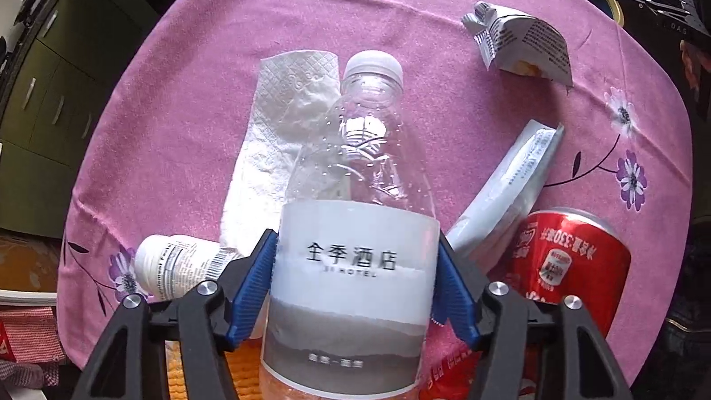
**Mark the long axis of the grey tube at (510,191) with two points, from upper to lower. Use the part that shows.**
(548,118) and (465,260)

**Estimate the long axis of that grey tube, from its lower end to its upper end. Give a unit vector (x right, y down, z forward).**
x=0.63, y=-0.78, z=0.00

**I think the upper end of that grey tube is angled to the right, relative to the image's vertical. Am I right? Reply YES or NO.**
YES

